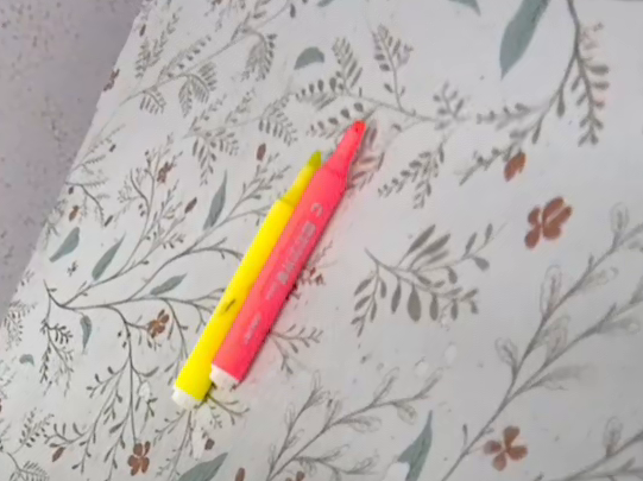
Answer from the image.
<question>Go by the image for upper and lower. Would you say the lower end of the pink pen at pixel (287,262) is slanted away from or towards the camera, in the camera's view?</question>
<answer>Towards.</answer>
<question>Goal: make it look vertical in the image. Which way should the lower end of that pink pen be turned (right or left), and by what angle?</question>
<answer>Turn it 29° right.</answer>
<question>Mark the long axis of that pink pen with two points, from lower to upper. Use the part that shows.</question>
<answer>(218,387) and (364,121)</answer>
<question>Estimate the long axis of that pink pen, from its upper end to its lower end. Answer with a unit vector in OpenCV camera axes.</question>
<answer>[-0.49, 0.83, -0.25]</answer>
